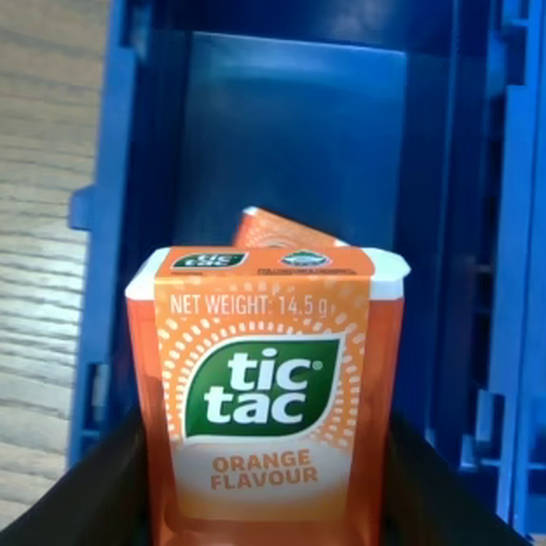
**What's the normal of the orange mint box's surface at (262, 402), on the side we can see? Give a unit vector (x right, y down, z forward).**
[0.00, 0.28, -0.96]

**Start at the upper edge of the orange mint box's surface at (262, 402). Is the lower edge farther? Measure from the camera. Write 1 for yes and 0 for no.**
1

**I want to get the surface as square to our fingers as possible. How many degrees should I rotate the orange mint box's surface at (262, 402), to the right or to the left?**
turn it to the left by 2 deg

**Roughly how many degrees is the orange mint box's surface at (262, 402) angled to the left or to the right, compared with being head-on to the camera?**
to the left by 1 deg

